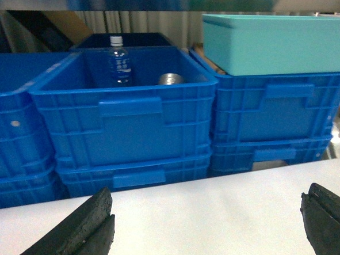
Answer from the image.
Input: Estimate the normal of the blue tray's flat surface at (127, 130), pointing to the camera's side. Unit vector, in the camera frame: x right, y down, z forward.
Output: [0.14, 0.48, -0.87]
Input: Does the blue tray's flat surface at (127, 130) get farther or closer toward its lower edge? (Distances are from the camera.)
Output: farther
